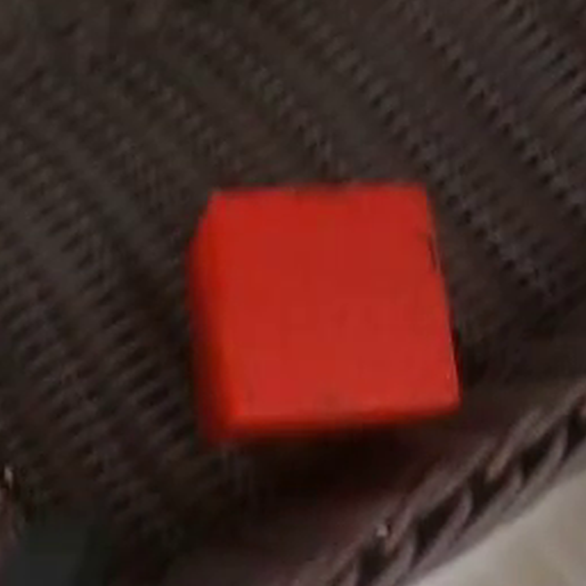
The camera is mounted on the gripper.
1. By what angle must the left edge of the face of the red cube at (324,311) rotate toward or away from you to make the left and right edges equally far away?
turn it away from me by 12 deg
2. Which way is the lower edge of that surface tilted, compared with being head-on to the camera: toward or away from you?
toward
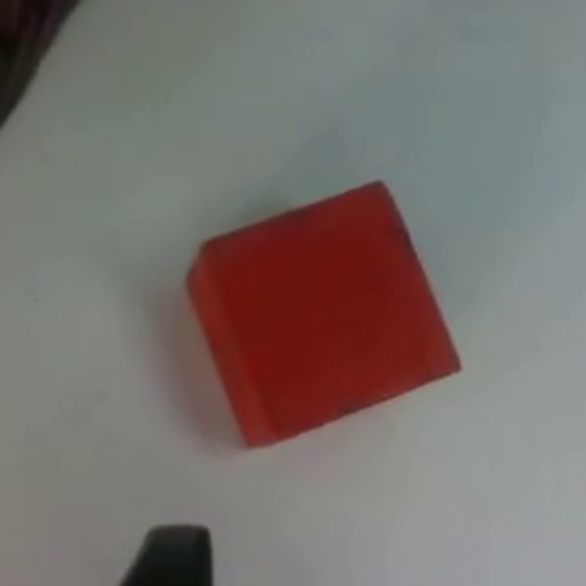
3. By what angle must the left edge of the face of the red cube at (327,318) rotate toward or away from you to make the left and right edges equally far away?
turn it away from me by 10 deg
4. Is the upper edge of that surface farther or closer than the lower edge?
farther
